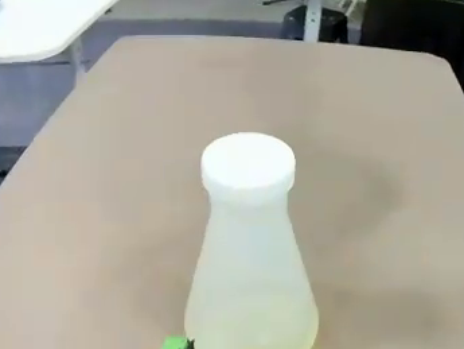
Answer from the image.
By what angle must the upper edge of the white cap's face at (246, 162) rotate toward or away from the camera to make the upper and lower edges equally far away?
turn it toward the camera by 53°
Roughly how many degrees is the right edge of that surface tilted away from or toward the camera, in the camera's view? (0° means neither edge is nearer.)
toward the camera by 1°
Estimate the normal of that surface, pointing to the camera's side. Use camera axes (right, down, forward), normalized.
(-0.03, -0.78, -0.62)
